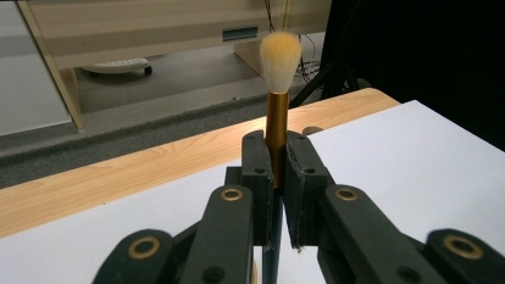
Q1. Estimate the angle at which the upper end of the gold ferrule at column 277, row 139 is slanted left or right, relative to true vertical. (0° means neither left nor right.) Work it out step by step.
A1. Ends: upper column 276, row 91; lower column 278, row 187
Axis, lower to upper (right, down, forward): (-0.04, -0.98, -0.22)
Up: (0.03, -0.77, -0.64)
Result: left by 8°

